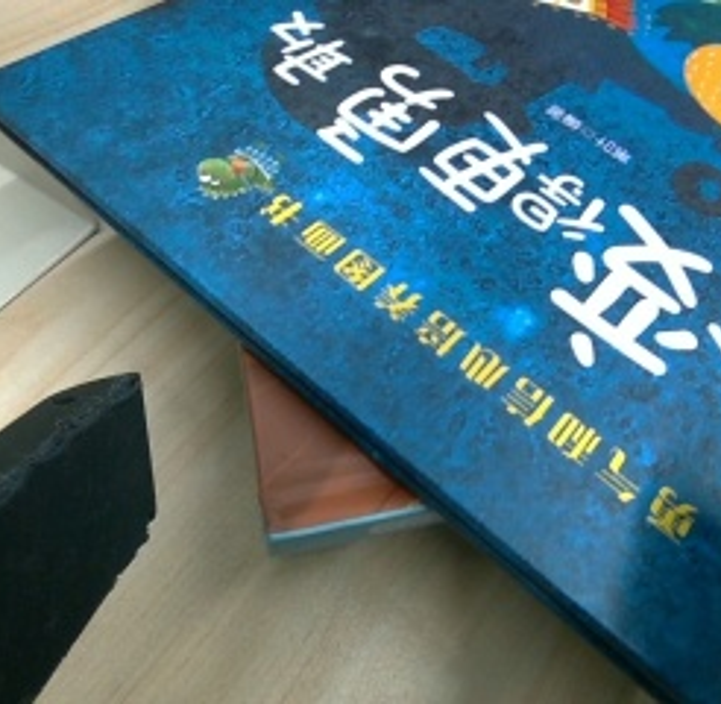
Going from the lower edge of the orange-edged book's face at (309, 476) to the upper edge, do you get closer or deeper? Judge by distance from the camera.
Deeper
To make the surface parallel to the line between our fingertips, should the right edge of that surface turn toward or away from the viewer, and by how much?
Turn it 8° toward the viewer
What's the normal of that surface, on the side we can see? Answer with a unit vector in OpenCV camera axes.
[0.09, -0.50, -0.86]
